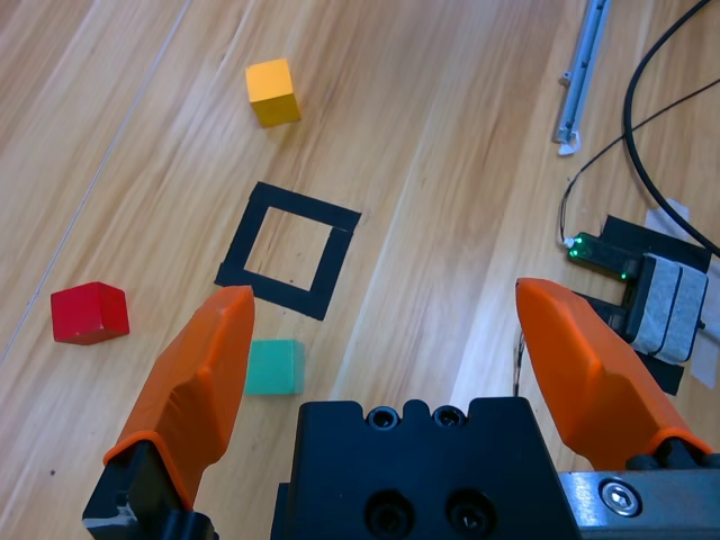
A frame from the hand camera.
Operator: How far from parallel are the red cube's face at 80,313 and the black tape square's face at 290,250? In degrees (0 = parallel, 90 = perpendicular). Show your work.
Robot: Normal (right, down, forward): (-0.07, -0.24, -0.97)
Other normal: (-0.06, -0.25, -0.97)
Result: 1°
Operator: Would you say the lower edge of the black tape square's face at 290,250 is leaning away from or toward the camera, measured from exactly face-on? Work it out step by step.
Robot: Normal (right, down, forward): (-0.06, -0.25, -0.97)
Result: toward
